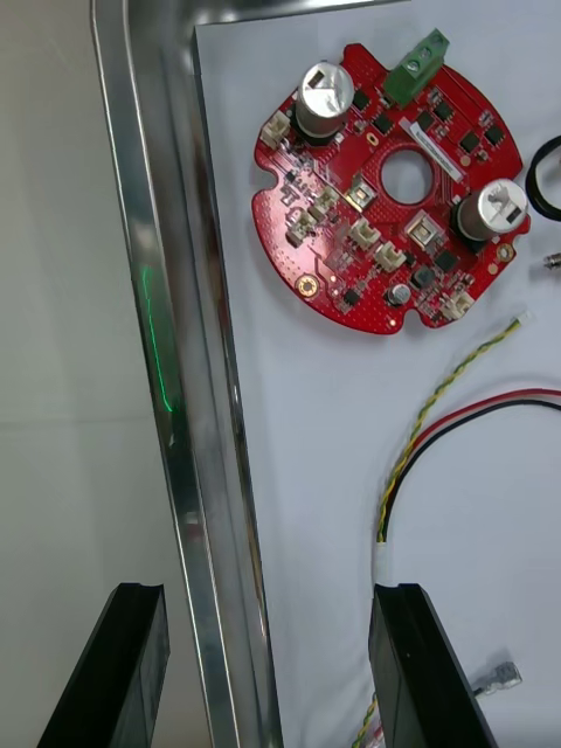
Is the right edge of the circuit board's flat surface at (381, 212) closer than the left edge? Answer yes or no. No
